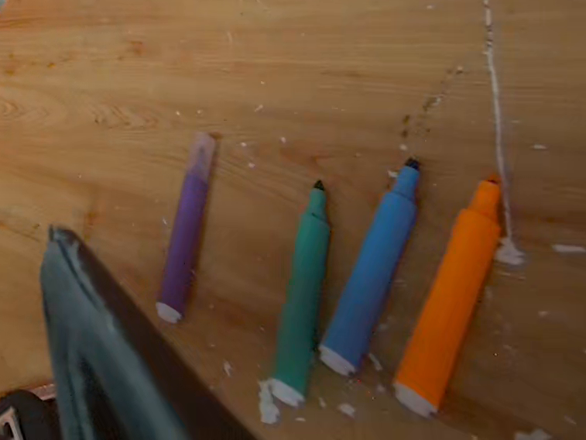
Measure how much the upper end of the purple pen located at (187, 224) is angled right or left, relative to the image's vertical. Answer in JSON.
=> {"direction": "right", "degrees": 11}
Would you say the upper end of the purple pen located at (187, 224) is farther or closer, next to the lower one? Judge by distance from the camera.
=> farther
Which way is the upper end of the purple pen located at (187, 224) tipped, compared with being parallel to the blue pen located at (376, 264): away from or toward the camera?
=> away
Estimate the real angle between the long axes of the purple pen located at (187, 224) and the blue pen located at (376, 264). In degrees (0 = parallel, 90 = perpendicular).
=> 16 degrees
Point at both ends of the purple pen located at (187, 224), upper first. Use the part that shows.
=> (204, 133) and (169, 322)
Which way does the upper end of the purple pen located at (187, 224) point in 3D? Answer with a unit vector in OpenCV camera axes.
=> [0.18, -0.89, 0.43]
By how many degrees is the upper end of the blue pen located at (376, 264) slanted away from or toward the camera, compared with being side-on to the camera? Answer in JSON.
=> {"direction": "away", "degrees": 18}
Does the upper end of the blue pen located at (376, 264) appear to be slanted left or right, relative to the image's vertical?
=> right
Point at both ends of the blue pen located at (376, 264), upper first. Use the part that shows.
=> (414, 159) and (336, 372)
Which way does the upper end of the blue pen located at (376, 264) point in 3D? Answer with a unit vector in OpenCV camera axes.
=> [0.42, -0.86, 0.30]
